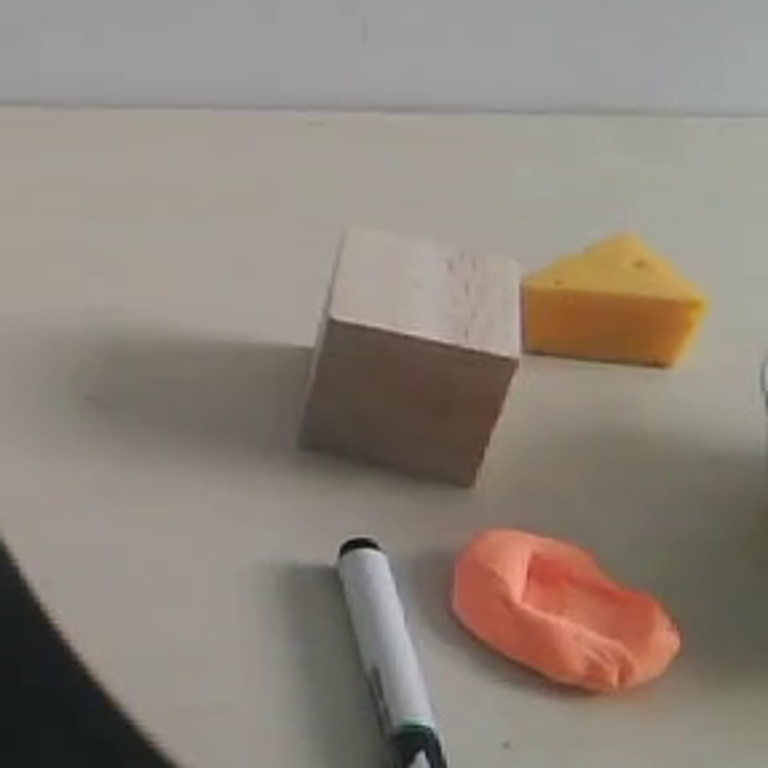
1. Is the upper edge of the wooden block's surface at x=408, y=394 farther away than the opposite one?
No
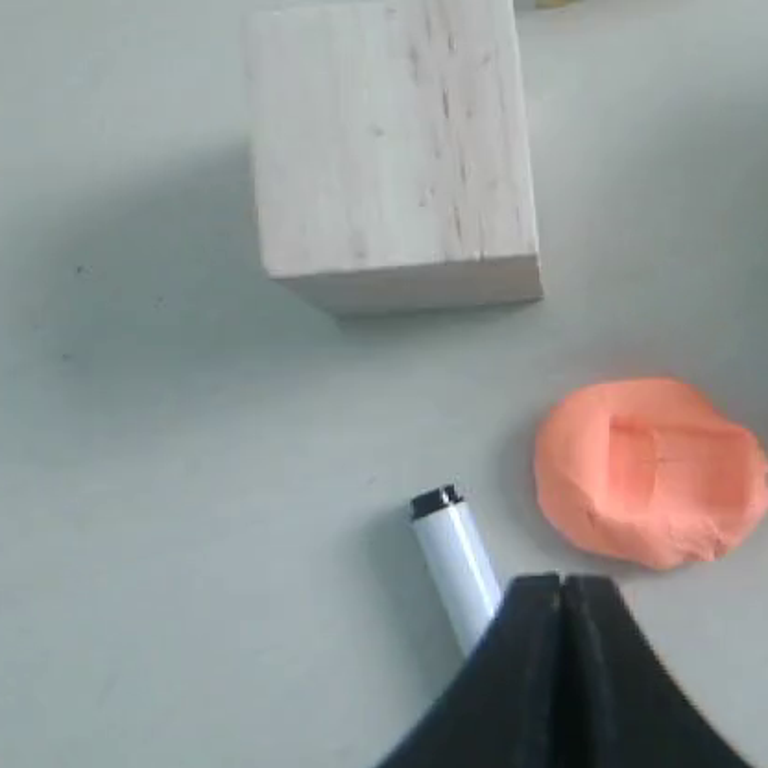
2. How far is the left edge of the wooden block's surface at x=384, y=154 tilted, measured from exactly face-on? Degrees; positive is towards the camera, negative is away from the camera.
-11
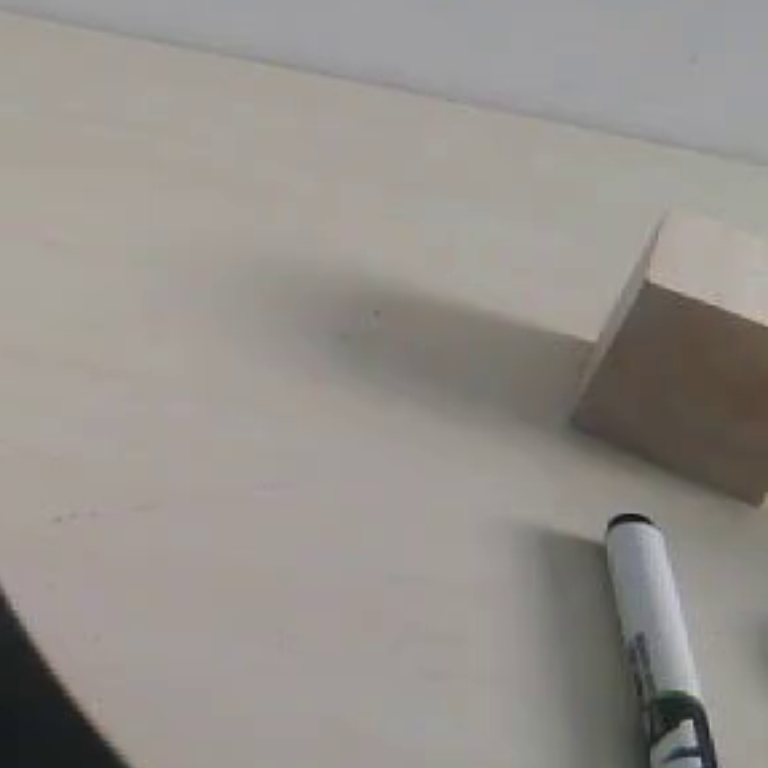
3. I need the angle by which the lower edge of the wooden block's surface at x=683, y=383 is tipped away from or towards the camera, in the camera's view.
30 degrees away from the camera
